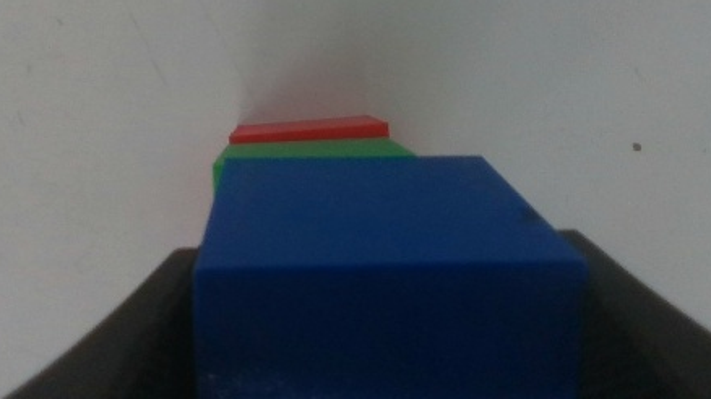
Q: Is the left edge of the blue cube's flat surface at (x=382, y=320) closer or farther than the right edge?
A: Closer
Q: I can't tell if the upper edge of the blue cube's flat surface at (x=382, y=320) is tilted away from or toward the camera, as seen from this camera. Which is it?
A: Toward the camera
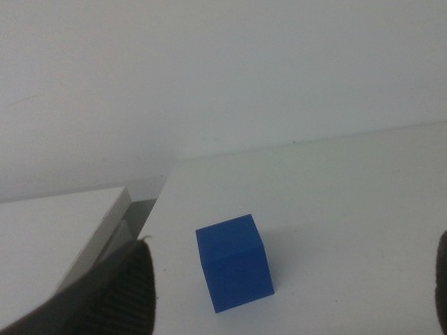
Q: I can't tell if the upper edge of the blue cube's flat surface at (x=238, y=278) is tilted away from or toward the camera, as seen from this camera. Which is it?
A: Toward the camera
